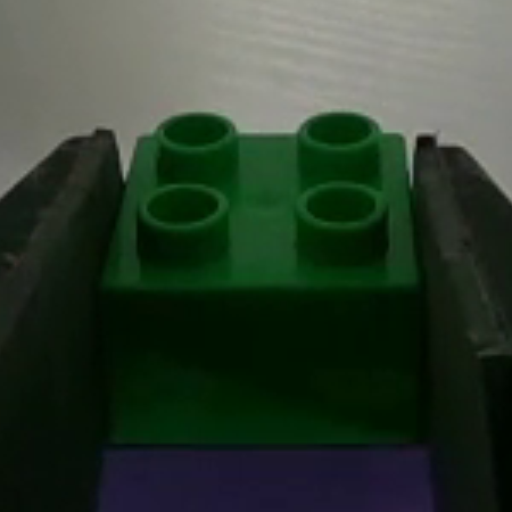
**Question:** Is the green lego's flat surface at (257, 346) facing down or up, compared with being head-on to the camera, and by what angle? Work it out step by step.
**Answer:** Normal (right, down, forward): (-0.04, 0.54, -0.84)
Result: 36° down

